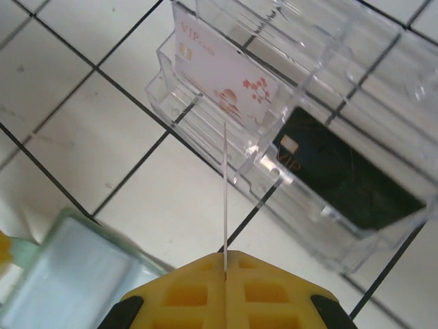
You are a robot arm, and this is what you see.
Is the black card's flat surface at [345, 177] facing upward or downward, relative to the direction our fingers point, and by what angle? down by 12 deg
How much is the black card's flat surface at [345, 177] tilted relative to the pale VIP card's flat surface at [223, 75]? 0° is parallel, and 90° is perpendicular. 11 deg
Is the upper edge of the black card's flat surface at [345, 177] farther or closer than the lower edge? closer
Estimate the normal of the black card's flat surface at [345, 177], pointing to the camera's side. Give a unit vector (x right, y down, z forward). x=-0.66, y=0.47, z=-0.58
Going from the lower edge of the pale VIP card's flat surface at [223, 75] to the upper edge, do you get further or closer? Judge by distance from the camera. closer
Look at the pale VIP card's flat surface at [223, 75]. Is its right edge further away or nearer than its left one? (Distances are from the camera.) nearer
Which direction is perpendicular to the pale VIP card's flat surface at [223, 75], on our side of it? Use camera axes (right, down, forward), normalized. x=-0.68, y=0.59, z=-0.44
